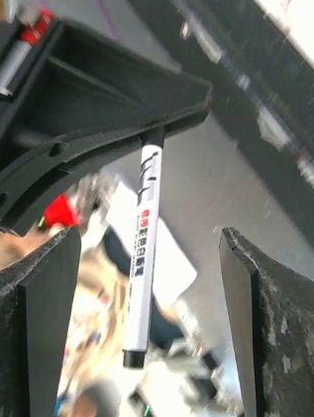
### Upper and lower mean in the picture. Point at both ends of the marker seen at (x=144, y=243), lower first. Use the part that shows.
(x=134, y=368) and (x=154, y=128)

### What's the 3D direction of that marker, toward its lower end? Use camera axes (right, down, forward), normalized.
[-0.07, 0.96, -0.29]

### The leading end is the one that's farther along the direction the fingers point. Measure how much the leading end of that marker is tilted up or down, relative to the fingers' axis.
20° up

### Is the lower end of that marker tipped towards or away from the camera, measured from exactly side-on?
towards the camera

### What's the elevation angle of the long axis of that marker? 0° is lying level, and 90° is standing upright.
35°

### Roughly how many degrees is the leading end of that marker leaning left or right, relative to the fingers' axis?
4° right

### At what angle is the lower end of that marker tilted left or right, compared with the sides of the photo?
5° left

